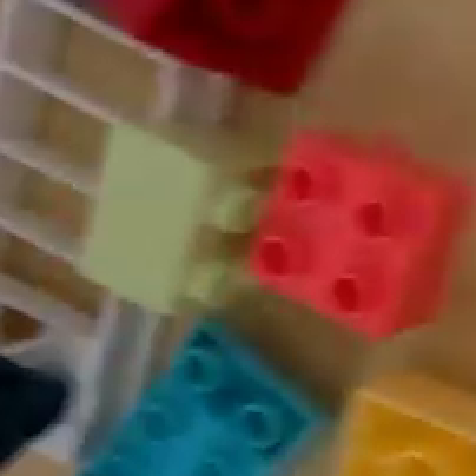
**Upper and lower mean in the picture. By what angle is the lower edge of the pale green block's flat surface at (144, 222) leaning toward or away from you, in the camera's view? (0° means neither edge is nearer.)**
Away from me by 7 degrees

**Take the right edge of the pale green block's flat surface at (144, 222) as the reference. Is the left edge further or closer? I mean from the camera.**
Further

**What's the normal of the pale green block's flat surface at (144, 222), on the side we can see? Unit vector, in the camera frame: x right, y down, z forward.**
(-0.60, 0.10, -0.79)

